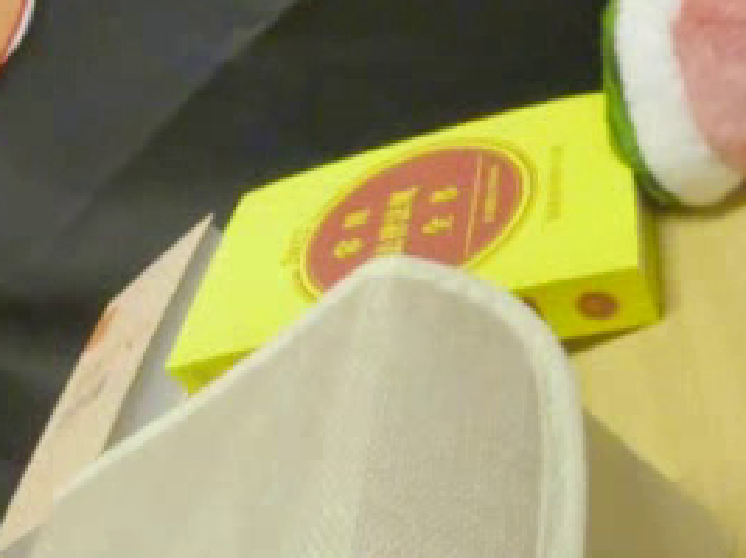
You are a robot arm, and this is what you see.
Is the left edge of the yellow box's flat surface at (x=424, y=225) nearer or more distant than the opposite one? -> More distant
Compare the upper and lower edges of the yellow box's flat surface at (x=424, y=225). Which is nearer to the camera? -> Lower
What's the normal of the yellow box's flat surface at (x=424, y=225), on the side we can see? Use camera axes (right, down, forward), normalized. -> [-0.50, -0.66, -0.57]
